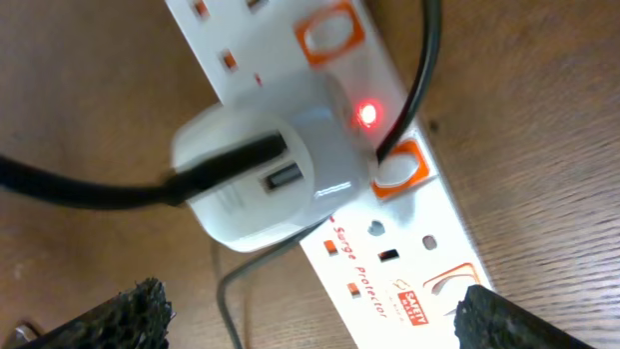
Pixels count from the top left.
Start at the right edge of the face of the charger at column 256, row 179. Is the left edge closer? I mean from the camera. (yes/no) no
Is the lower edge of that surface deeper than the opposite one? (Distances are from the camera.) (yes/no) yes
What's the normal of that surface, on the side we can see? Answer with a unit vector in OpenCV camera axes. [-0.37, 0.31, -0.88]
